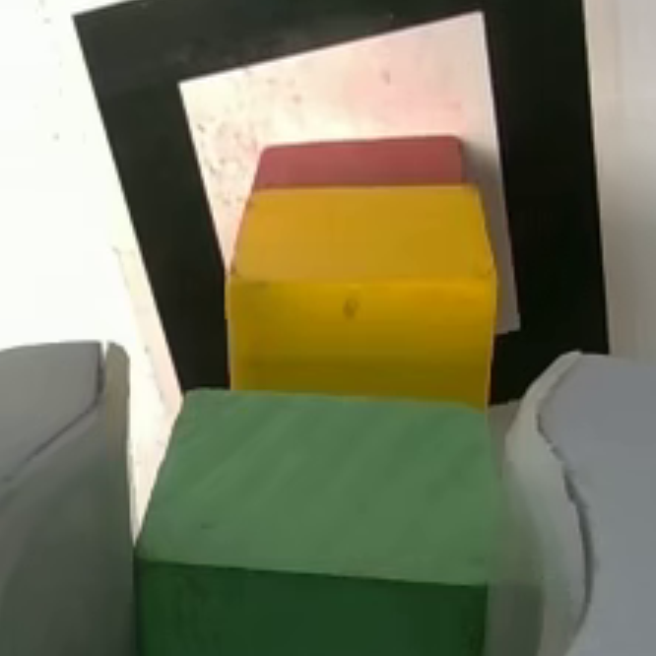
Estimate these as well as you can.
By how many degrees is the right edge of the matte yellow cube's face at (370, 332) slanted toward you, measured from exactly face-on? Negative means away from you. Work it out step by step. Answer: Normal (right, down, forward): x=-0.06, y=0.41, z=-0.91
Result: 2
